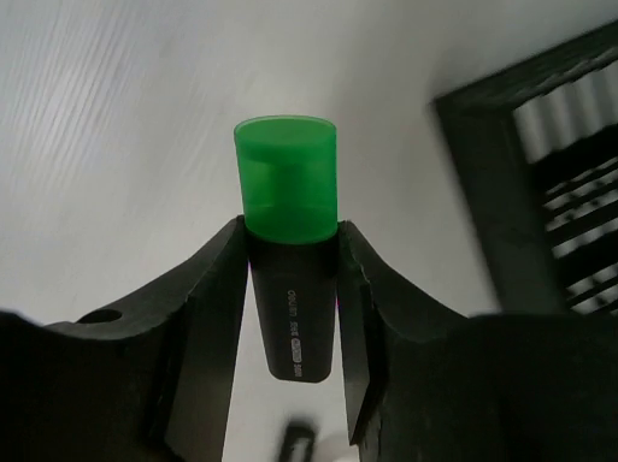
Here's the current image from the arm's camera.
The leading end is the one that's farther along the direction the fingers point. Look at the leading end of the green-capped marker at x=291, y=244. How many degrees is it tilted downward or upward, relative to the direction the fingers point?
up by 68°
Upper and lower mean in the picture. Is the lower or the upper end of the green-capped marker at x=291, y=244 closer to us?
upper
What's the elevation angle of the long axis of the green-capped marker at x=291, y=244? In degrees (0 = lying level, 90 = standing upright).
18°
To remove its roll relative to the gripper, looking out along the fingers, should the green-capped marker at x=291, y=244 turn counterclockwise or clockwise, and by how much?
turn it CW by 3°
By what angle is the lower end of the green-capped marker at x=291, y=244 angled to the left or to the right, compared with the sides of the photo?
right by 4°
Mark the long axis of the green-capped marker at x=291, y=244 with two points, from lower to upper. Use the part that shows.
x=301, y=382 and x=282, y=115
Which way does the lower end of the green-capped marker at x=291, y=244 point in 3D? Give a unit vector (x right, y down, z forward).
x=0.04, y=0.82, z=0.57
